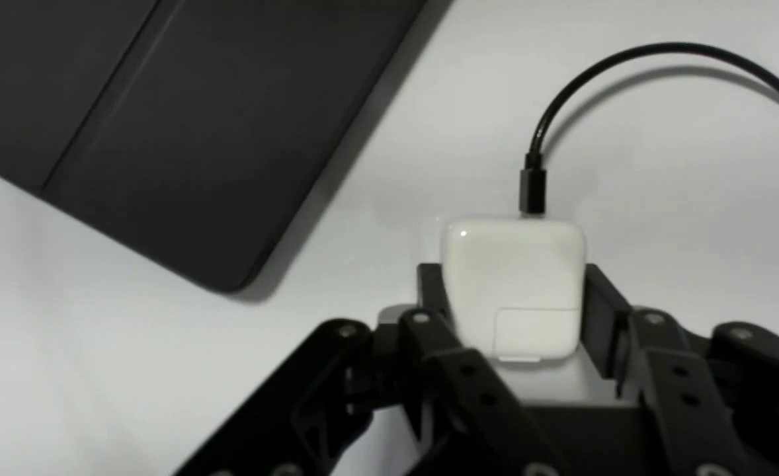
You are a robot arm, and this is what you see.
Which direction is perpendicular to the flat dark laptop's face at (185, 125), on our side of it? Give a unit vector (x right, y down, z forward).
(0.04, 0.07, -1.00)
